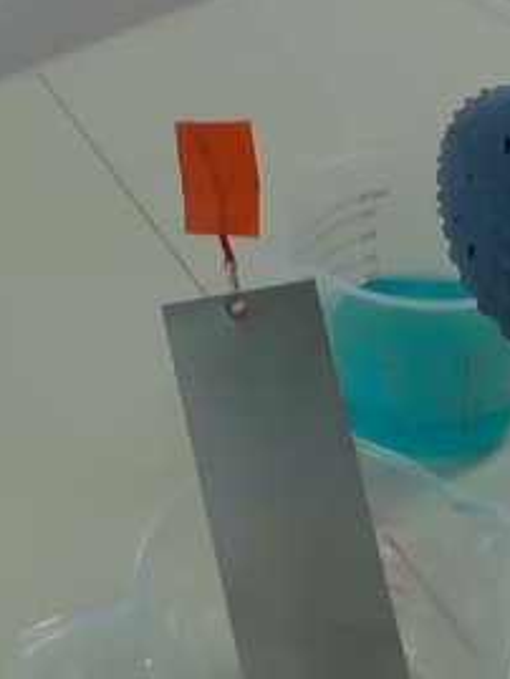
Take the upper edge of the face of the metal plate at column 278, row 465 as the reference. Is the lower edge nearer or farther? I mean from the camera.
farther
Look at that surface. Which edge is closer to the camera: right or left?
left
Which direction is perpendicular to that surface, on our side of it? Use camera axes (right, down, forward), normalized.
[0.15, 0.21, -0.97]
